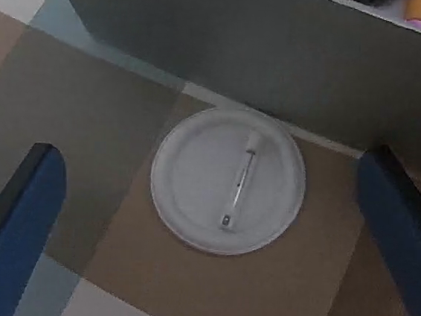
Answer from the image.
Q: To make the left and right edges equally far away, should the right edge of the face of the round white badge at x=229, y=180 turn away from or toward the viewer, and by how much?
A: turn it 4° away from the viewer
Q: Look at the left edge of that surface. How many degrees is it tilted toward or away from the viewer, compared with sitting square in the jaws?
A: 6° away
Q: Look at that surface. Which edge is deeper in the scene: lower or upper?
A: upper
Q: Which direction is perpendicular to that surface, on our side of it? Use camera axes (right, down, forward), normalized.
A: (-0.11, -0.27, -0.96)
